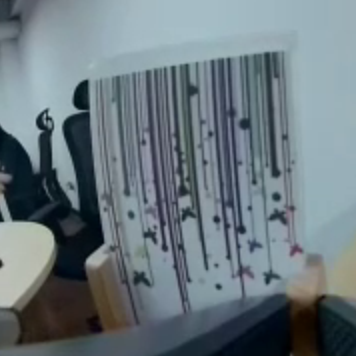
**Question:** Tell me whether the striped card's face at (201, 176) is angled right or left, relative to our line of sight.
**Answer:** left

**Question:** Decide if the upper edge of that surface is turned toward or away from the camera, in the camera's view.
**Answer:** toward

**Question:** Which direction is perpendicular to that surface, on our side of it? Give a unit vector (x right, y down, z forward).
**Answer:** [-0.55, 0.17, -0.81]

